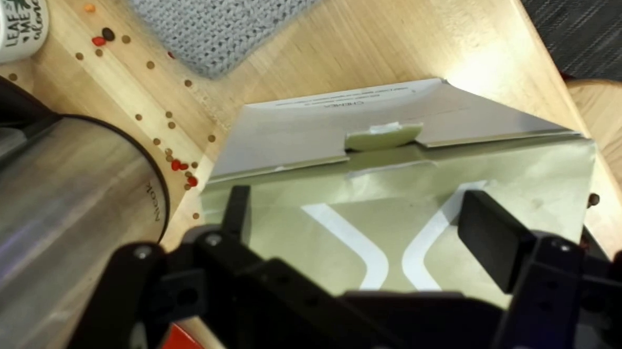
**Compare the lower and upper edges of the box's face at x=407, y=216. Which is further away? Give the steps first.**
Normal (right, down, forward): [0.05, 0.41, -0.91]
Result: lower

